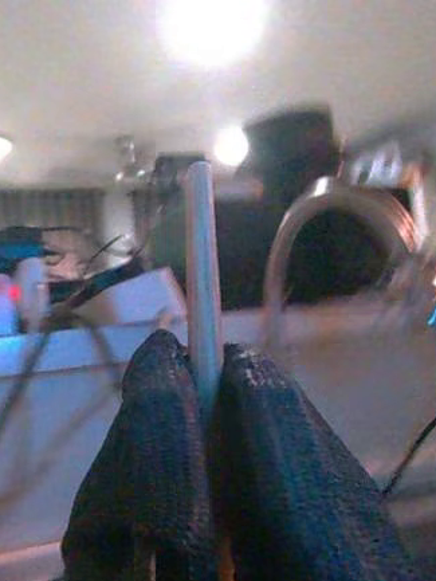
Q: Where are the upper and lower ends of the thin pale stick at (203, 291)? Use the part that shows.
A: (196, 161) and (210, 419)
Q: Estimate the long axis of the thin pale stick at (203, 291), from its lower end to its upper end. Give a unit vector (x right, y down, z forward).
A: [-0.06, -0.83, 0.56]
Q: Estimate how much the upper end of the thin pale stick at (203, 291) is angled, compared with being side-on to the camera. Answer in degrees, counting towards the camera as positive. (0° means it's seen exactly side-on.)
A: -36
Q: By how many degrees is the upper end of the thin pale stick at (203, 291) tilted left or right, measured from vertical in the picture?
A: 3 deg left.
